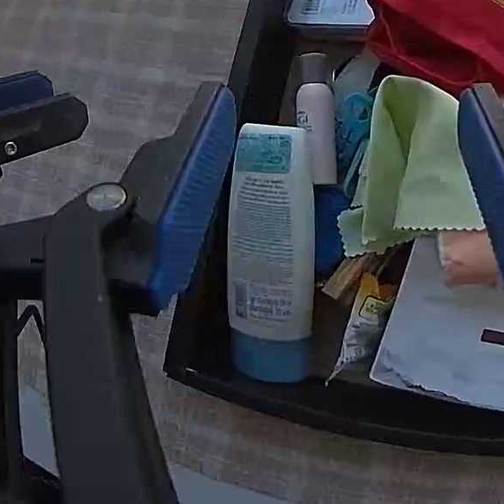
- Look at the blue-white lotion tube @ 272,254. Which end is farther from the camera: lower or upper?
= lower
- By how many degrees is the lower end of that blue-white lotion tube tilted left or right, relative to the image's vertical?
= 2° left
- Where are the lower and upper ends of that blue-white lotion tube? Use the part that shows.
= 269,382 and 277,125
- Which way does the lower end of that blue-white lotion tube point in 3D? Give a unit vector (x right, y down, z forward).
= x=-0.05, y=0.97, z=0.23
